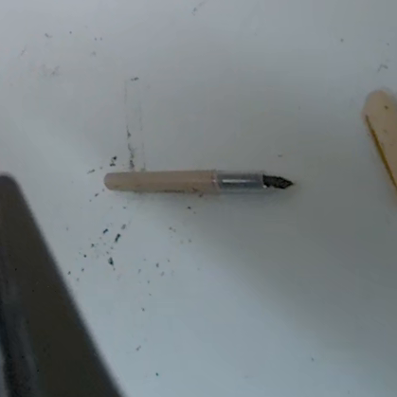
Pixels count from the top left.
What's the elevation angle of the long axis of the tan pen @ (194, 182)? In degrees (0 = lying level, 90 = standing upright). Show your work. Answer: Ends: left (104, 182); right (291, 182)
Axis, right to left (right, down, forward): x=-0.84, y=0.06, z=0.55
Up: x=-0.49, y=-0.42, z=-0.76
Result: 2 degrees.
